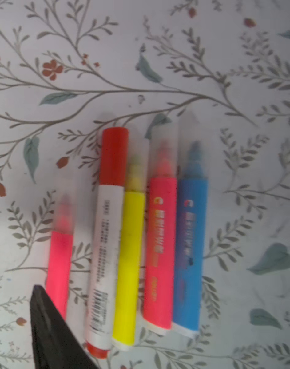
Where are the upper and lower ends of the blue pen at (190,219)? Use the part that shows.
(195,110) and (186,336)
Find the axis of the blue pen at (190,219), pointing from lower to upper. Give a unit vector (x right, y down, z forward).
[0.06, -0.98, 0.18]
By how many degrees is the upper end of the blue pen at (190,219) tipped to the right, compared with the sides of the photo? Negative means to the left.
2
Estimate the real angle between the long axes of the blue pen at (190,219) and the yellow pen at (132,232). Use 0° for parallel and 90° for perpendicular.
2°.
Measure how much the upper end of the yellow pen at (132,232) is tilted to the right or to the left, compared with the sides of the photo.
4° right.
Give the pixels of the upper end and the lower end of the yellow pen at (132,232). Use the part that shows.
(139,127) and (123,351)
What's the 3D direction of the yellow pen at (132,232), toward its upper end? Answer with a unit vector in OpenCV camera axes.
[0.06, -0.99, 0.15]
